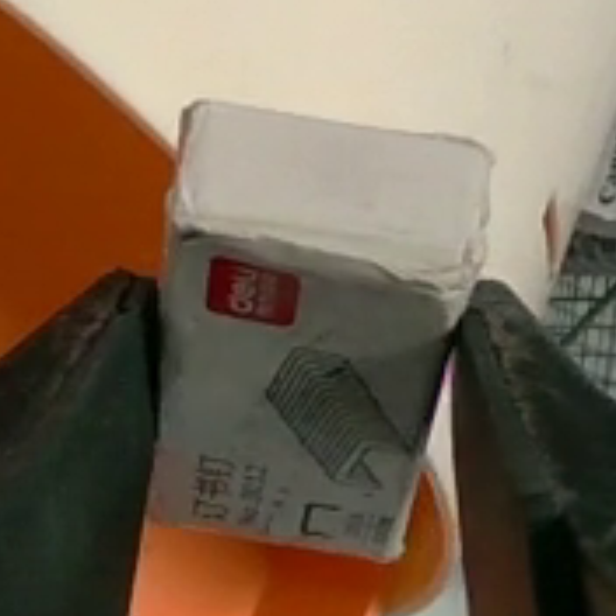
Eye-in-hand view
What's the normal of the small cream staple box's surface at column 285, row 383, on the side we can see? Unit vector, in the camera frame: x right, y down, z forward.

[-0.12, 0.70, -0.71]

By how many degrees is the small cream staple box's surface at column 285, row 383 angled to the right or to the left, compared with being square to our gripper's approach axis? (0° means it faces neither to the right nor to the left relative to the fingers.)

5 deg left

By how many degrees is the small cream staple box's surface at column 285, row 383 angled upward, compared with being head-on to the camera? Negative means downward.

-48

